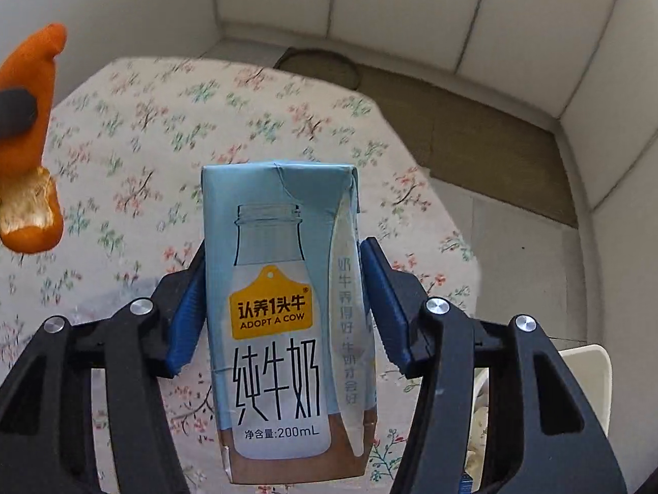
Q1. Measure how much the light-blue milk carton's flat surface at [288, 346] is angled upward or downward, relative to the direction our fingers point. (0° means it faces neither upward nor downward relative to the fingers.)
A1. Upward by 37°.

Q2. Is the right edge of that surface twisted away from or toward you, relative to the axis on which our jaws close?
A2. Away from me.

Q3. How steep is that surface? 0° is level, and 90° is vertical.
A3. 19°.

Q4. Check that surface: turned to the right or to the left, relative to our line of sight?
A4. To the right.

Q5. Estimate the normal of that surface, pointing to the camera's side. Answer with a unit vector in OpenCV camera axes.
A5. (0.29, -0.13, -0.95)

